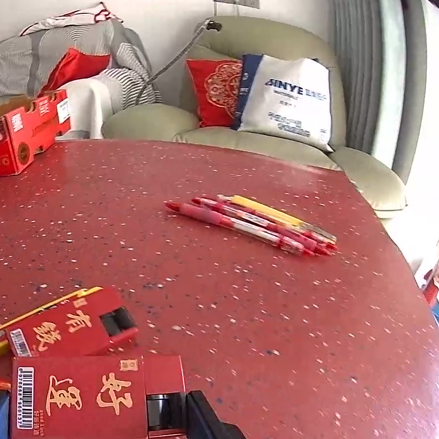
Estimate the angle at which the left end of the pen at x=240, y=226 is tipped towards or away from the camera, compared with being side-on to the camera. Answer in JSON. {"direction": "away", "degrees": 7}
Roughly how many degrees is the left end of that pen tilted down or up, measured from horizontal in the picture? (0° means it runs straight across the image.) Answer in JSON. {"direction": "up", "degrees": 20}
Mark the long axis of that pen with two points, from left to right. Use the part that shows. x=165, y=203 and x=312, y=255
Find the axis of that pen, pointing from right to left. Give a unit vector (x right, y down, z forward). x=-0.94, y=-0.29, z=0.19
